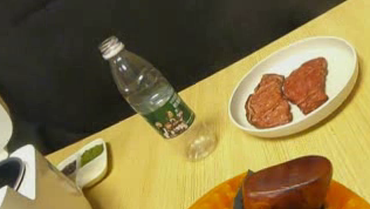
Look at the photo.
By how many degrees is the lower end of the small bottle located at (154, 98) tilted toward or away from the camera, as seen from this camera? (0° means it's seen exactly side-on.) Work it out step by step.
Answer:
Ends: lower (210, 152); upper (102, 42)
Axis, upper to lower (right, down, forward): [0.62, 0.72, 0.30]
Result: away from the camera by 15 degrees
